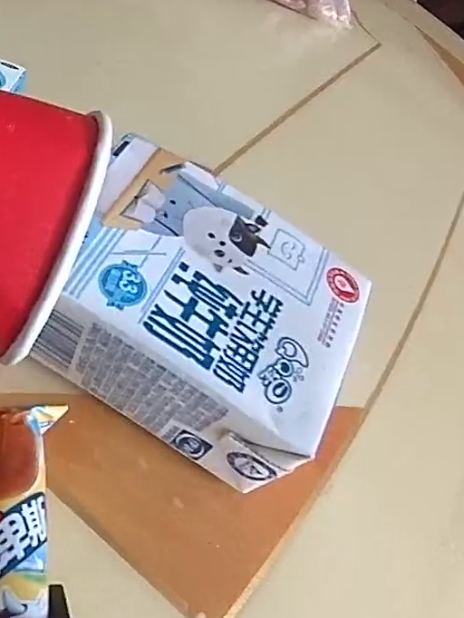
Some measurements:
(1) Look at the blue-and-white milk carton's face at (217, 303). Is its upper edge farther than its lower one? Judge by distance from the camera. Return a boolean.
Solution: true
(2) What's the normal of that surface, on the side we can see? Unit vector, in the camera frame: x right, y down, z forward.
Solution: [0.39, -0.49, -0.78]
